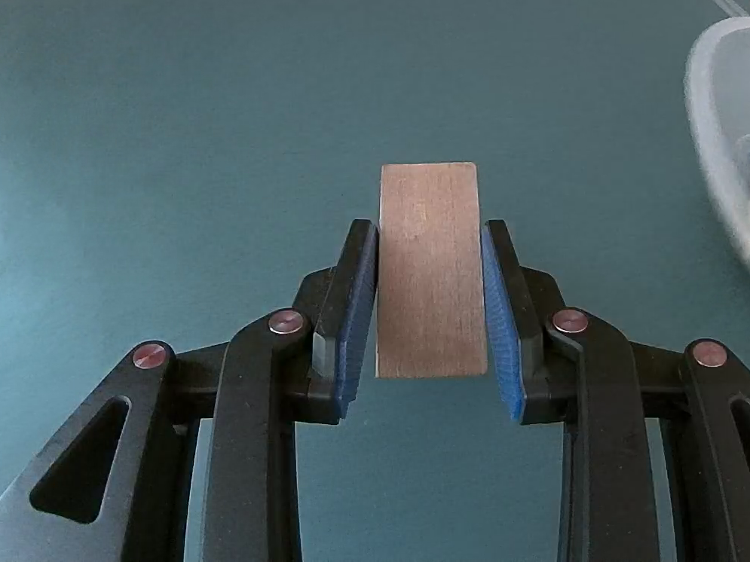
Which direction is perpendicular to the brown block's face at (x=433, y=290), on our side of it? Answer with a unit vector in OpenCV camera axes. [-0.09, -0.14, -0.99]
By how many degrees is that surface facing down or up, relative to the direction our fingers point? Up by 44 degrees
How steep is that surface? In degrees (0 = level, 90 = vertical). 12 degrees
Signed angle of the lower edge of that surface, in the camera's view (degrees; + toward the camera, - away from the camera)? 7
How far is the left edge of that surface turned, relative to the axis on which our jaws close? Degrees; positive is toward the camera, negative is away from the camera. 1
